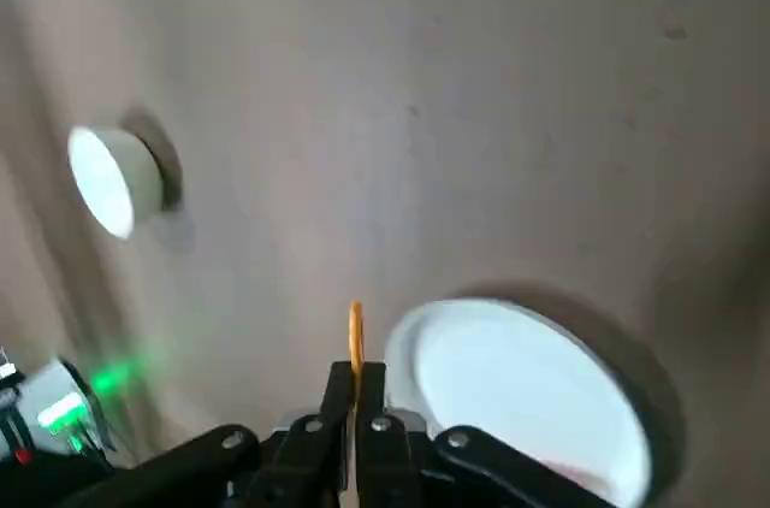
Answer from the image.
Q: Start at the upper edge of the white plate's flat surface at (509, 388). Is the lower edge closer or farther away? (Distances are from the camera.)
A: Farther away
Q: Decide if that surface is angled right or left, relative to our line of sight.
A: Left
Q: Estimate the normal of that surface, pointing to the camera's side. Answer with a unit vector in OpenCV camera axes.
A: [-0.59, 0.41, -0.69]
